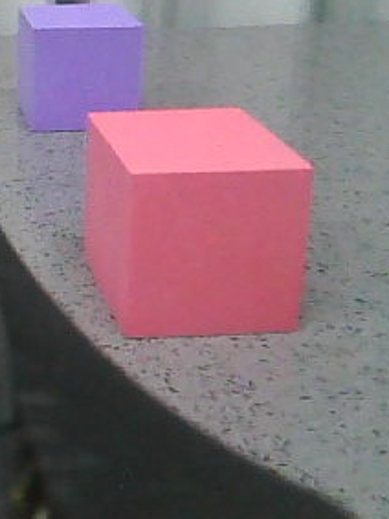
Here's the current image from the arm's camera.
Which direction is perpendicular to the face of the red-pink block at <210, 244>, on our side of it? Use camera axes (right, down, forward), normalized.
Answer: (0.29, 0.47, -0.83)
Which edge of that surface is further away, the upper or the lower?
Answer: lower
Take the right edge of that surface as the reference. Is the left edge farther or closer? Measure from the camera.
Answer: closer
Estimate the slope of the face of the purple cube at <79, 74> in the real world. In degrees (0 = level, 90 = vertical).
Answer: 90°
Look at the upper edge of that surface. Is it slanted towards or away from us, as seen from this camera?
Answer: towards
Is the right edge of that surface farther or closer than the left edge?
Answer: farther
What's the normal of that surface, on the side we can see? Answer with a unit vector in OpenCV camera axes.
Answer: (0.31, 0.47, -0.83)
